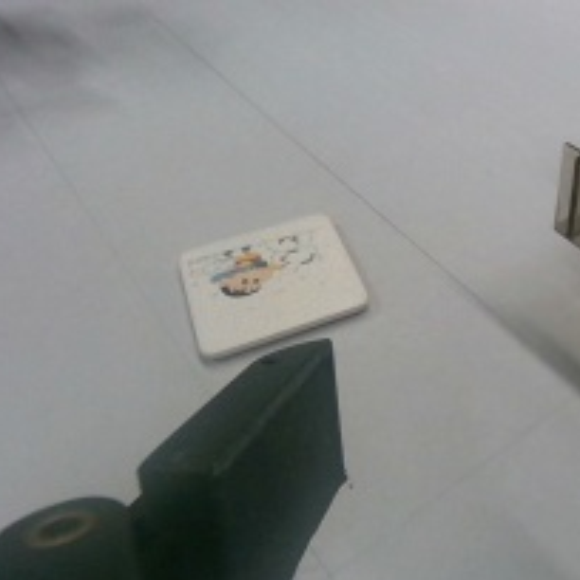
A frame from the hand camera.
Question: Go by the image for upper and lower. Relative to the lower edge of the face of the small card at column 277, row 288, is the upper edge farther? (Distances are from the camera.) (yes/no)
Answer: yes

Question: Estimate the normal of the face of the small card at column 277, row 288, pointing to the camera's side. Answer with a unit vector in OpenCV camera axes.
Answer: (-0.22, -0.71, -0.67)

